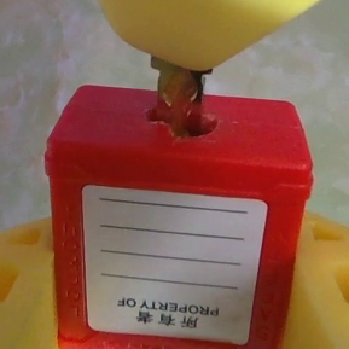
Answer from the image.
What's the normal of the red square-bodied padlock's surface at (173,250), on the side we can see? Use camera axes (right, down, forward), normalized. (-0.07, 0.52, -0.85)
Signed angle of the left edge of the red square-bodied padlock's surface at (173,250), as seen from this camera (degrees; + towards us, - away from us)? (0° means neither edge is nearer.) -5
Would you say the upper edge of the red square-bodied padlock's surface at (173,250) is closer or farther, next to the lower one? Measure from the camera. closer
